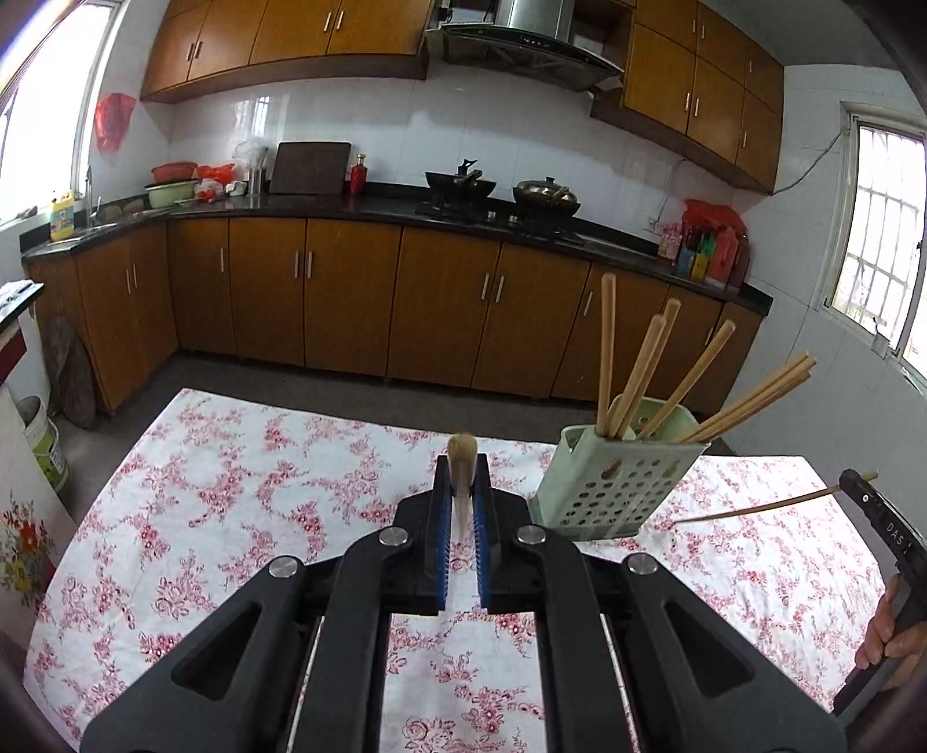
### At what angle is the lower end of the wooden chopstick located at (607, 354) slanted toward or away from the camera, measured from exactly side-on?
away by 37 deg

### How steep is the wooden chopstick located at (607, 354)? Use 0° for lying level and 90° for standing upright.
67 deg

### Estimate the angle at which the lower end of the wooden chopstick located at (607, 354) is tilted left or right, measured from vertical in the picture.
left by 3 deg

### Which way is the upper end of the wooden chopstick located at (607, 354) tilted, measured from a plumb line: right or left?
left

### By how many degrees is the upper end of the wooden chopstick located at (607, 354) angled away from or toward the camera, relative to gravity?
toward by 17 deg

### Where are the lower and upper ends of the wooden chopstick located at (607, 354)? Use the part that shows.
(600, 436) and (608, 273)

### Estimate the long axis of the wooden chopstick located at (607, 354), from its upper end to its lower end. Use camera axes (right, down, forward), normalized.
x=0.19, y=0.78, z=0.59

